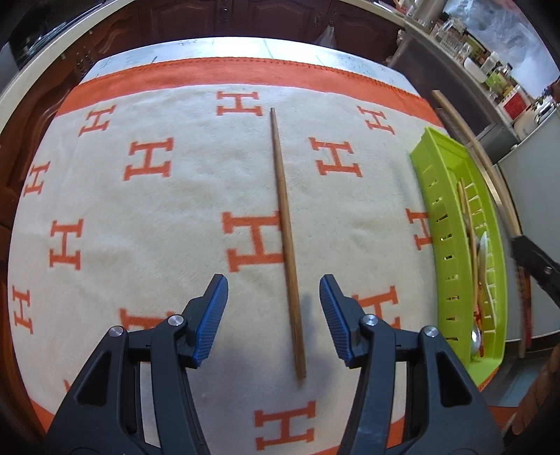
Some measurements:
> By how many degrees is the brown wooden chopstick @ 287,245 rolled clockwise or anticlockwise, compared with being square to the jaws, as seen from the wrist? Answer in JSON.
{"direction": "anticlockwise", "degrees": 6}
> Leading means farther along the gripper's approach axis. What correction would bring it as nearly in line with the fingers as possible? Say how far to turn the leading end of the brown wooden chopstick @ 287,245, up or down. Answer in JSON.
{"turn": "down", "degrees": 54}
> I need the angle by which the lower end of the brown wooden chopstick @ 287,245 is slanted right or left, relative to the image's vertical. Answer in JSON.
{"direction": "right", "degrees": 6}
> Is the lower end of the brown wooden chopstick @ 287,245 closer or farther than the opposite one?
Closer
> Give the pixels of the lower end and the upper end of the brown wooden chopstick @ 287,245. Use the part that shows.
301,381 and 271,108
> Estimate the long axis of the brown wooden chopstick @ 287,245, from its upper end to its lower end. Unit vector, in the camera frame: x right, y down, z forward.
(0.10, 0.95, -0.31)
